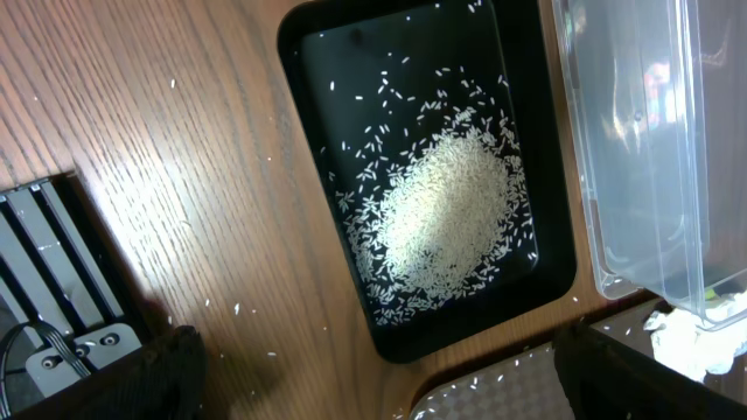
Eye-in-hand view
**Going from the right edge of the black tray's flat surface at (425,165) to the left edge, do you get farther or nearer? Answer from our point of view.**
nearer

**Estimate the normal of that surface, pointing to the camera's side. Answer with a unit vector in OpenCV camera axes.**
(0.22, 0.21, -0.95)

